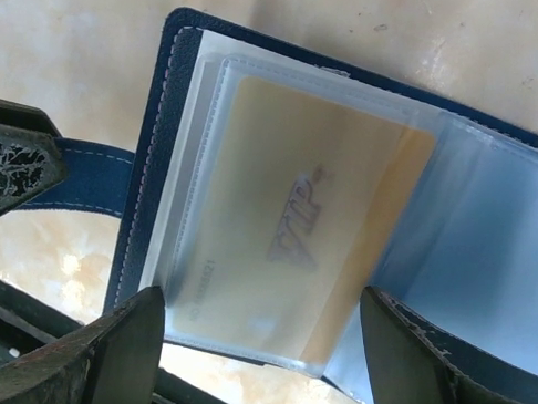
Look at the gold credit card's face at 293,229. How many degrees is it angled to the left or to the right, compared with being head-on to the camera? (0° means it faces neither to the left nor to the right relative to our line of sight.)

right by 5°

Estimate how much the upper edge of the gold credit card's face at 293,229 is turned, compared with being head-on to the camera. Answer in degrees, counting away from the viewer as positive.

-27

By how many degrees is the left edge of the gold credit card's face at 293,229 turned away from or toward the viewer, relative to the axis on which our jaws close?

toward by 2°

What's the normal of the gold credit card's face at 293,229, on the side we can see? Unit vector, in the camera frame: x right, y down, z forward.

x=0.03, y=0.40, z=-0.92

